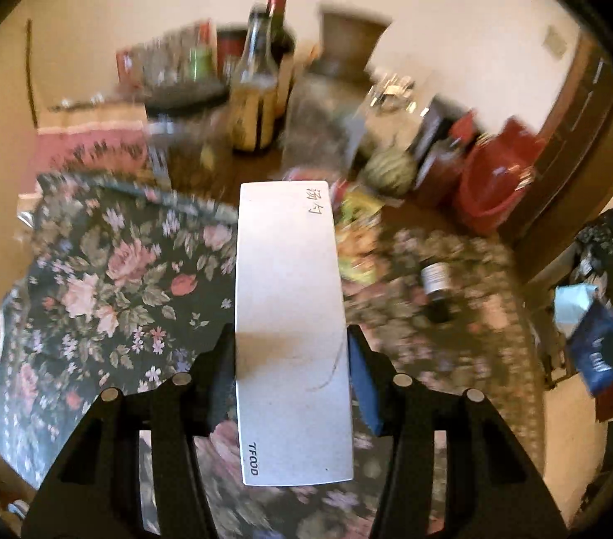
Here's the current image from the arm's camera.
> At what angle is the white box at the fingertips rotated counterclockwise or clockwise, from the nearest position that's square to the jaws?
3 deg CCW.
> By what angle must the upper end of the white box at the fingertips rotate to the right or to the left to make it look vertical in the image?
Turn it 2 deg right.
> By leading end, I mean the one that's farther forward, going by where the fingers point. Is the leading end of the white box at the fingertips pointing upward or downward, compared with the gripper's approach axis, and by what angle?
54 deg up.
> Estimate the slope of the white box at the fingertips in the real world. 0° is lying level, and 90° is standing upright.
11 deg.
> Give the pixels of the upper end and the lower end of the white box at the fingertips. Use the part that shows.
x=285, y=181 and x=296, y=485
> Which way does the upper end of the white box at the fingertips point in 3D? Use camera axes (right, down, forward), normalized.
x=-0.06, y=-0.94, z=0.34
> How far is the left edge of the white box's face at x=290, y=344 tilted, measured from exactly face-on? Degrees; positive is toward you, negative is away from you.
1
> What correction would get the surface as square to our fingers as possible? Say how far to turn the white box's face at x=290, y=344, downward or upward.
Turn it 36 deg down.
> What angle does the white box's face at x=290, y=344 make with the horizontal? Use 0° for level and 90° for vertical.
12 deg.
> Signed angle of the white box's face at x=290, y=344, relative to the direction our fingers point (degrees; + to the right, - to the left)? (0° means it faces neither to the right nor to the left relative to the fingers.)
1
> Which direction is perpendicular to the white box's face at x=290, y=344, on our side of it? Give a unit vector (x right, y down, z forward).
x=0.08, y=-0.35, z=-0.94
